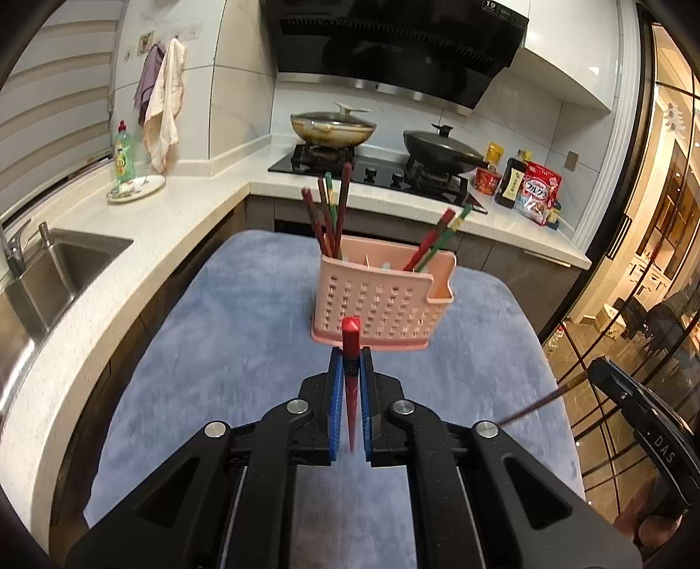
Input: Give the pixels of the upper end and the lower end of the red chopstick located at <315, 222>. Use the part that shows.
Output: <304, 187> and <326, 257>
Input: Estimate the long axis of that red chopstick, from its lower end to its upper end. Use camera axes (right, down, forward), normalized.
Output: (-0.13, -0.53, -0.84)
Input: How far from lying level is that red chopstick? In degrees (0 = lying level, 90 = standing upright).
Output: 64°.
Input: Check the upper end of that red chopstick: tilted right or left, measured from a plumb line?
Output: Left.
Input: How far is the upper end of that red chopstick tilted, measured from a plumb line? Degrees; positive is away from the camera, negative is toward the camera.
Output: -18
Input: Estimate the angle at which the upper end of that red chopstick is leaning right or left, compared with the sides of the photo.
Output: Left by 18°.
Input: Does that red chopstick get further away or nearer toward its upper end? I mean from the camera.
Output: Nearer.
